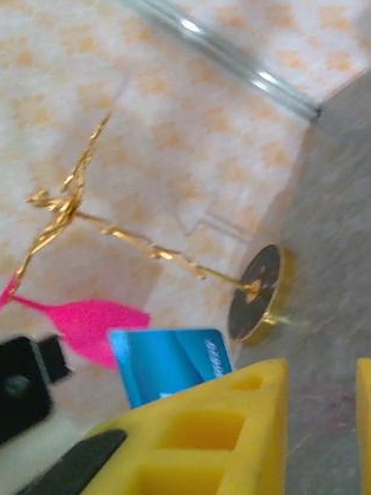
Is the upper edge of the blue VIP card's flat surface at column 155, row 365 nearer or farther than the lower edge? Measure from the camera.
nearer
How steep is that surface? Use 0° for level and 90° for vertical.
44°
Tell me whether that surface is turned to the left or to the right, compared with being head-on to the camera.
to the left
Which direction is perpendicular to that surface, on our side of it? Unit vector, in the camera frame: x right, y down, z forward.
x=-0.71, y=0.12, z=-0.69
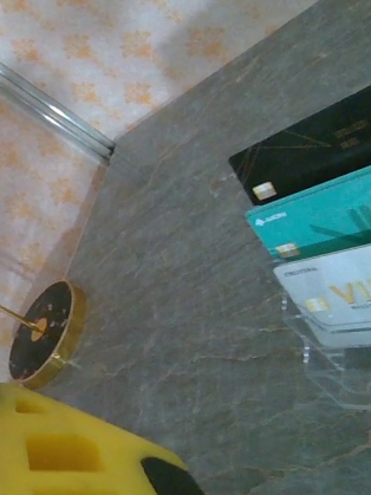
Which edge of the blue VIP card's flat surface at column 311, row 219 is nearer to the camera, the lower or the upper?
the upper edge
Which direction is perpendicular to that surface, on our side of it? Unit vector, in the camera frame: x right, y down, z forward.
x=-0.54, y=0.48, z=-0.69
